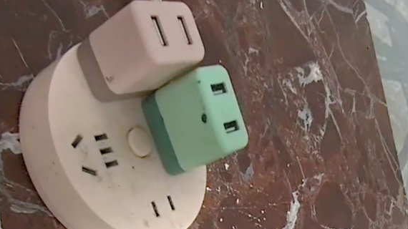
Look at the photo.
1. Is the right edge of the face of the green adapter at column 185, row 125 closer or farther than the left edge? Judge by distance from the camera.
Closer.
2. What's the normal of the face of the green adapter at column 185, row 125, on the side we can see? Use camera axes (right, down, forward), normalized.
x=-0.59, y=0.20, z=-0.78
